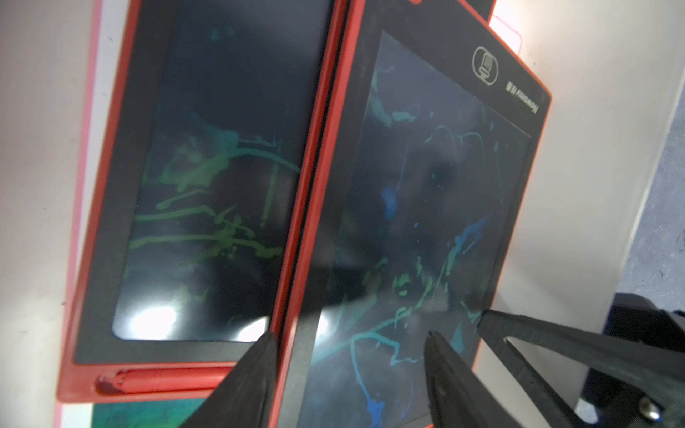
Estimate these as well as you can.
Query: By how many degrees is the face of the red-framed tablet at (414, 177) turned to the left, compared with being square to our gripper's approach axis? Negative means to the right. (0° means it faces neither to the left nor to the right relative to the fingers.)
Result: -25
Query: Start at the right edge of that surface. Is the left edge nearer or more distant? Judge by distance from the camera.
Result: Nearer.
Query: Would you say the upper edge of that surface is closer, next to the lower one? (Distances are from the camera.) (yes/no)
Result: Yes.
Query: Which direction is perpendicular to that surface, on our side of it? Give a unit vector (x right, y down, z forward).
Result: [0.41, 0.24, -0.88]
